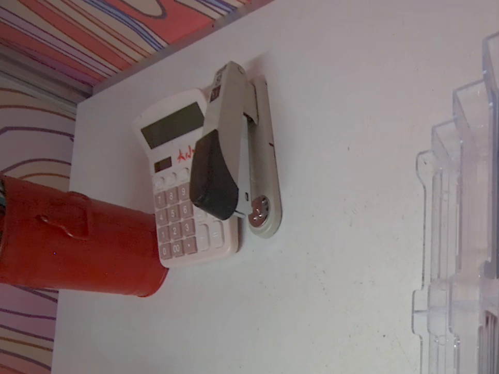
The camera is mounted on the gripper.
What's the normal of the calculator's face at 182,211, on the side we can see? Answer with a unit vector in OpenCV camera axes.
[-0.82, -0.15, -0.56]

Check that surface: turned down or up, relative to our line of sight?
up

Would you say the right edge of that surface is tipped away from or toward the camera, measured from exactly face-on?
toward

